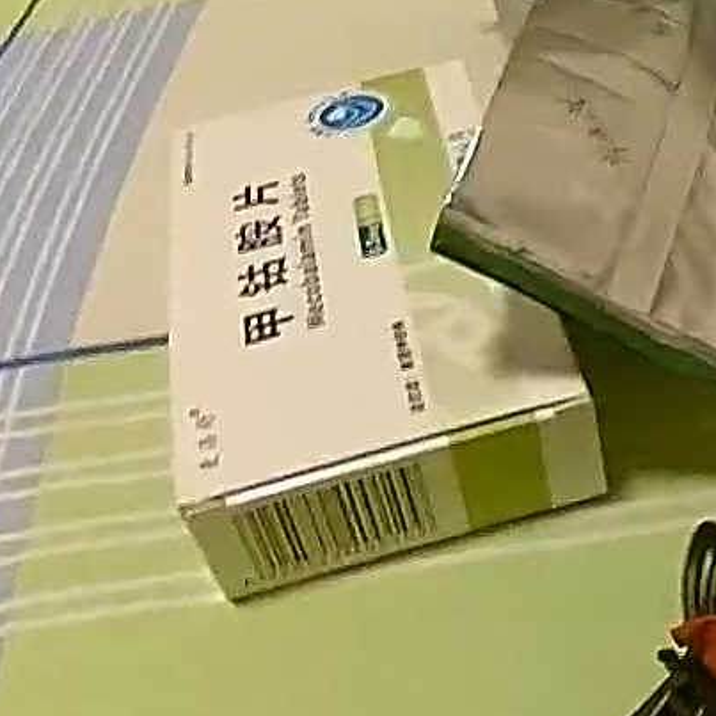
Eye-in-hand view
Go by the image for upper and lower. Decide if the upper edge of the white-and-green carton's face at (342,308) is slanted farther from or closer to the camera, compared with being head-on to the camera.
farther
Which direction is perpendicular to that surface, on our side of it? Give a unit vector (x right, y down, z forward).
(-0.23, -0.73, -0.65)
